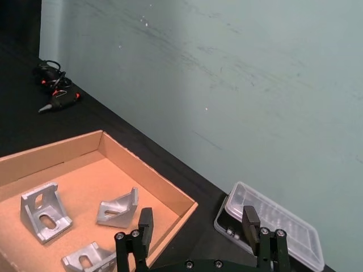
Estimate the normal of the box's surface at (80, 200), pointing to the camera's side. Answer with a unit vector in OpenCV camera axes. [0.41, -0.80, -0.44]
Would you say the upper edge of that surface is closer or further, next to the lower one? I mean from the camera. Further
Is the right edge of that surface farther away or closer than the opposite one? Farther away
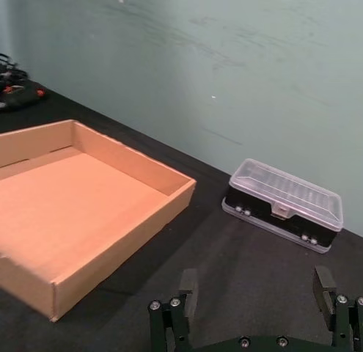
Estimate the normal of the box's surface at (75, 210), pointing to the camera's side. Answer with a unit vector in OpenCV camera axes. [0.22, -0.84, -0.50]
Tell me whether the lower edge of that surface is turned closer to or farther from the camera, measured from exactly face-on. Closer
